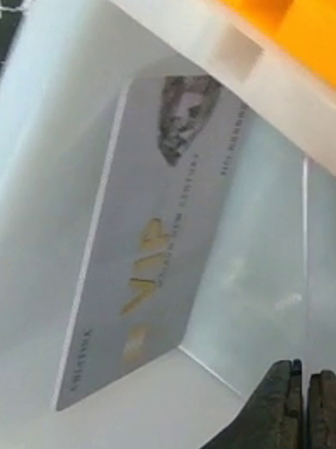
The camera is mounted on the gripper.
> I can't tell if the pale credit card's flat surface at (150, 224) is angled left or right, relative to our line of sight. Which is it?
Right
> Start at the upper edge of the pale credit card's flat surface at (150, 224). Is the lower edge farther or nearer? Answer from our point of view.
Farther
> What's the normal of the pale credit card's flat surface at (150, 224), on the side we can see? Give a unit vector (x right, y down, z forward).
x=0.76, y=0.43, z=-0.49
